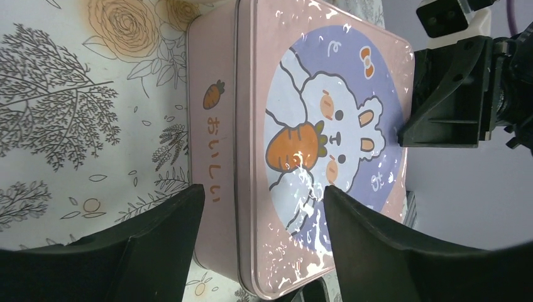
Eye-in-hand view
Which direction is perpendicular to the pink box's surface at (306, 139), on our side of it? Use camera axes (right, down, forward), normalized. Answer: (0.66, 0.06, -0.75)
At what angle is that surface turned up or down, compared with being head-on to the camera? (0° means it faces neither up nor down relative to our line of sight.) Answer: 2° down
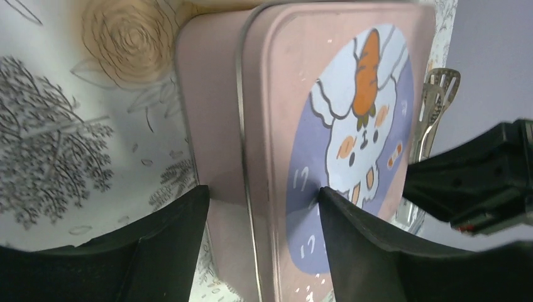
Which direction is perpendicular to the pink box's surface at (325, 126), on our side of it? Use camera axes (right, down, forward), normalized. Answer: (0.71, 0.26, -0.66)
